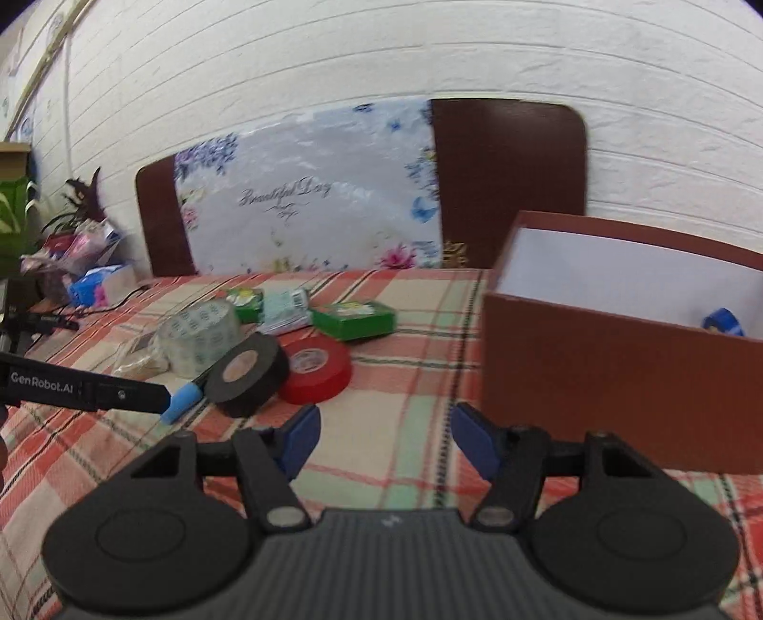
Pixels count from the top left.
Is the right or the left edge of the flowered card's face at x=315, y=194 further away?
left
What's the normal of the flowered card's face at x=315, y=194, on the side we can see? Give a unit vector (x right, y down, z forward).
x=-0.28, y=0.40, z=-0.87
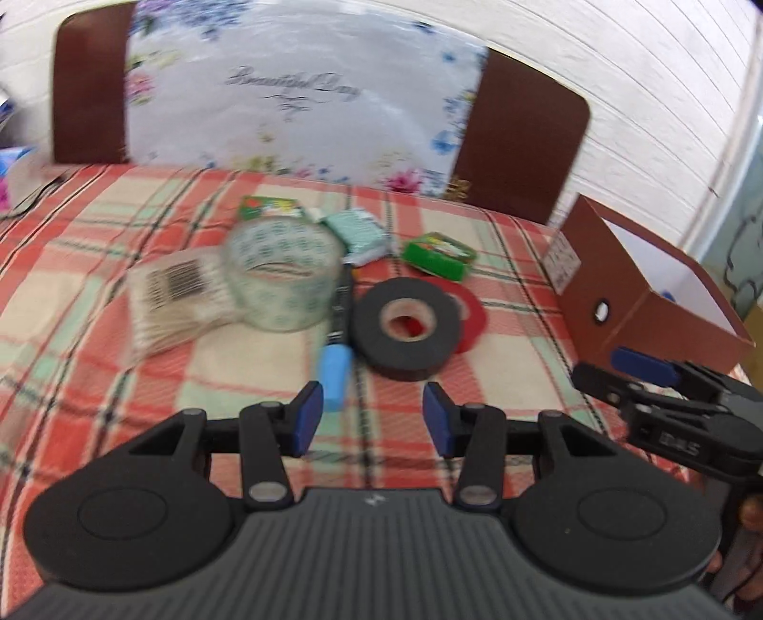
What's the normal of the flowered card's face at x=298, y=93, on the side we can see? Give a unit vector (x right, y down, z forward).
x=0.13, y=0.65, z=-0.75
